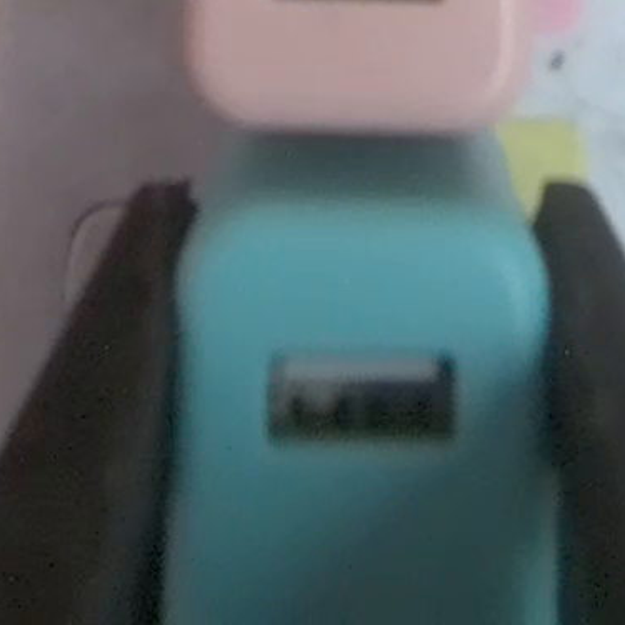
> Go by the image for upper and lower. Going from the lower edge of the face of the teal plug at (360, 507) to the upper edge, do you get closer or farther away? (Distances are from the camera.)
Closer
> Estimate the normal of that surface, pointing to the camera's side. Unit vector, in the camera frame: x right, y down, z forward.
x=-0.03, y=0.37, z=-0.93
